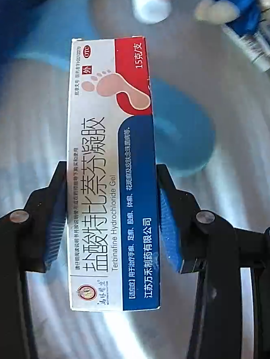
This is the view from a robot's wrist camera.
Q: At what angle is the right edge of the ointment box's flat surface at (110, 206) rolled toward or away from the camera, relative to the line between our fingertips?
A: 7 deg toward
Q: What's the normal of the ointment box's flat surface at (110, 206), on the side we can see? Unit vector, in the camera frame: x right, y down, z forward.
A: x=-0.01, y=-0.11, z=-0.99
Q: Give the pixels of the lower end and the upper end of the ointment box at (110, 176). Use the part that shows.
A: (114, 312) and (107, 37)
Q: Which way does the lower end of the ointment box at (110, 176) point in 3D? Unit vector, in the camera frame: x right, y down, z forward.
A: x=0.05, y=0.99, z=-0.10
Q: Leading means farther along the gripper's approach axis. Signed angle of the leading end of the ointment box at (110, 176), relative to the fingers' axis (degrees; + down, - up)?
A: -52
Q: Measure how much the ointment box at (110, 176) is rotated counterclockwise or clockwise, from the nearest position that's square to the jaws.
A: 2 deg counterclockwise
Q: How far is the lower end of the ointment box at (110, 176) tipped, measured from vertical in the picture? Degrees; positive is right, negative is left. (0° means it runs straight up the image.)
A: 1
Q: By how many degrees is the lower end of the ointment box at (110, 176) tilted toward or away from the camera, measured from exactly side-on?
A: 9 deg toward
